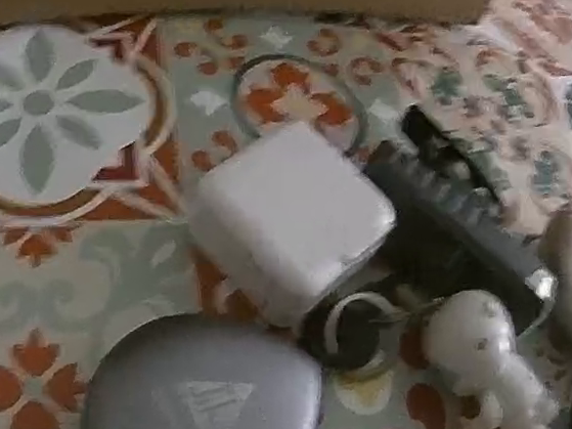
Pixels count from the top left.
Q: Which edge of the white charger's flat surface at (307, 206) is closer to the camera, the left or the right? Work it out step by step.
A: Normal (right, down, forward): (0.25, -0.51, -0.82)
Result: left
